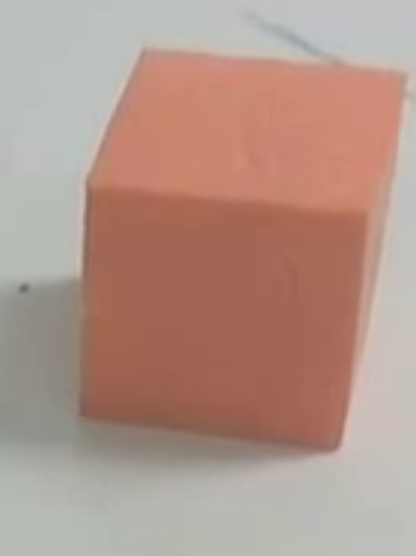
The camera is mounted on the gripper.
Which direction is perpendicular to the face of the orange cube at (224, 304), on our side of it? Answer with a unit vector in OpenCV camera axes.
[-0.08, 0.57, -0.82]
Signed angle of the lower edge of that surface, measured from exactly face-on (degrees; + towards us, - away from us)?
-35
